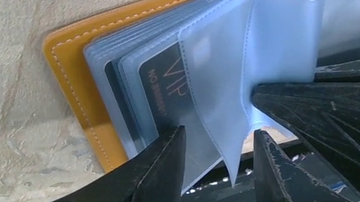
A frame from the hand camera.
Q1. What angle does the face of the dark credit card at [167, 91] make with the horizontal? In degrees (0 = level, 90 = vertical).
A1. 11 deg.

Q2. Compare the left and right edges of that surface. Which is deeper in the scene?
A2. Right.

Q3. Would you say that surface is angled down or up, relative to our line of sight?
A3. Down.

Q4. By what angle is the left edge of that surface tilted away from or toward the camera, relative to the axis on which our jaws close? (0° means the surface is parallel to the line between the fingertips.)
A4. 37 deg toward.

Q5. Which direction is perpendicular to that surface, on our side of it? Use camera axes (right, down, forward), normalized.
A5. [0.49, 0.48, -0.73]

